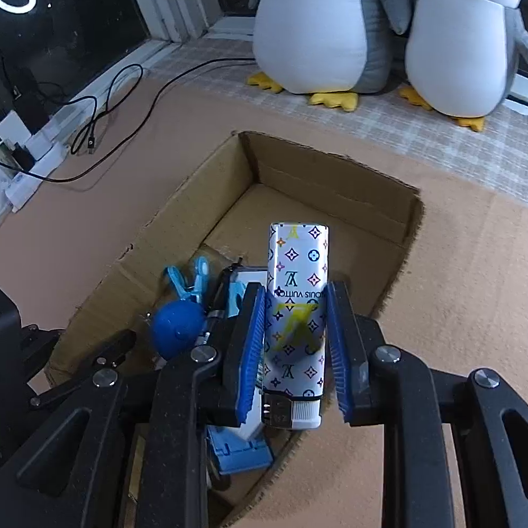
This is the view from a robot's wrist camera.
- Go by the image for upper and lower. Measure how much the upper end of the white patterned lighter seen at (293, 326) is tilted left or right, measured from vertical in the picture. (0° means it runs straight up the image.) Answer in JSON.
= {"direction": "right", "degrees": 2}
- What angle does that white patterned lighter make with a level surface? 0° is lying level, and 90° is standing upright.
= 20°.
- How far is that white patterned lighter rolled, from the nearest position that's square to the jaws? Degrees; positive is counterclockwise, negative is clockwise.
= -3
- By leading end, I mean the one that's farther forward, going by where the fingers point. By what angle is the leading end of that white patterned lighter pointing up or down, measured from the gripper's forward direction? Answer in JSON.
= {"direction": "up", "degrees": 60}
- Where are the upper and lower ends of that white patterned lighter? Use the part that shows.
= (297, 222) and (288, 429)
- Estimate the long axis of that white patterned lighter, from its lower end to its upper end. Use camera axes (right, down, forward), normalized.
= x=0.06, y=-1.00, z=0.08
